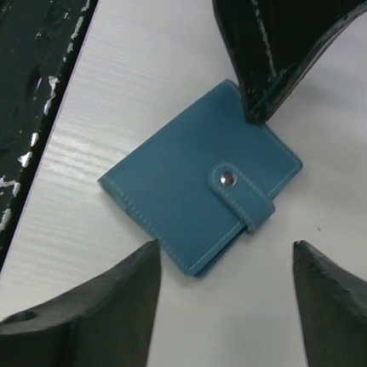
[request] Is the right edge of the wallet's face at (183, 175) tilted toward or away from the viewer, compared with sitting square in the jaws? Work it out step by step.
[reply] Normal (right, down, forward): [0.19, -0.30, -0.93]
Line between the fingertips: [0.99, 0.00, -0.13]
Result: away from the viewer
